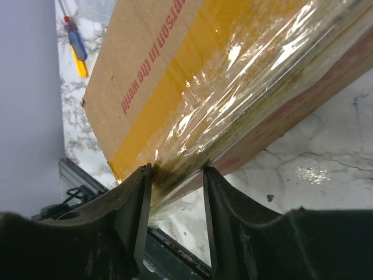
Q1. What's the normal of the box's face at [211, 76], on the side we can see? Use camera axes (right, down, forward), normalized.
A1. x=-0.63, y=0.16, z=-0.76

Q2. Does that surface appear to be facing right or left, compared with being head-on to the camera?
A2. Left.

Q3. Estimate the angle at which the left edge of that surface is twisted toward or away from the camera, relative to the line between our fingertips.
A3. Away from the camera by 38 degrees.

